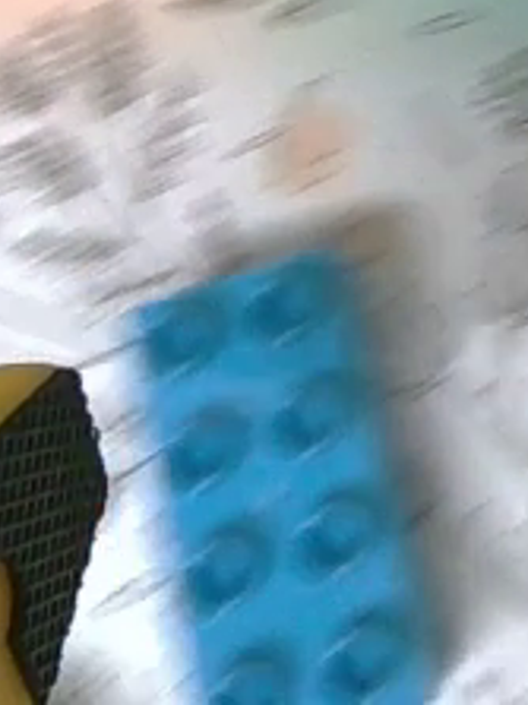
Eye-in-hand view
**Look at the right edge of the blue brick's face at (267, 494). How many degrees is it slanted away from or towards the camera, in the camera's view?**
towards by 12 degrees

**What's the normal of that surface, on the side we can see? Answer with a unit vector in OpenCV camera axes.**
x=-0.21, y=-0.06, z=-0.98

